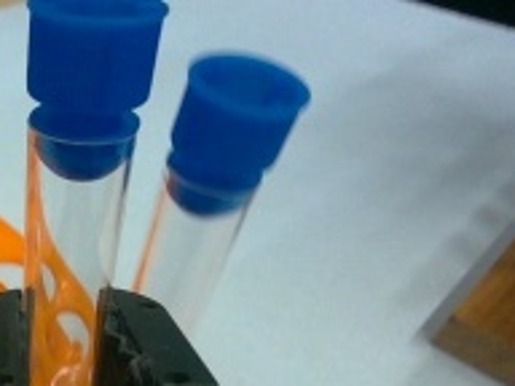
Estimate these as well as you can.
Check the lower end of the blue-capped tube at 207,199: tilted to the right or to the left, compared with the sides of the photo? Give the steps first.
Ends: lower 162,324; upper 258,57
Result: To the left.
